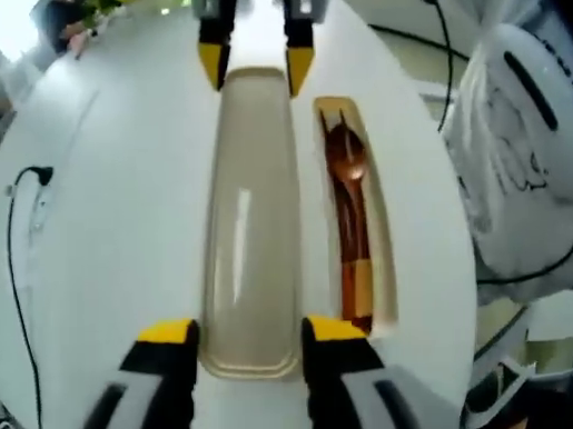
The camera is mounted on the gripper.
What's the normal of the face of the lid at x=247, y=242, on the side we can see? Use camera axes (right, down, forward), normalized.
[0.10, -0.35, -0.93]
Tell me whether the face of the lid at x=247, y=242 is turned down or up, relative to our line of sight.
up
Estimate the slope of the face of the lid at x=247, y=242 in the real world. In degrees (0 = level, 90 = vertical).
5 degrees
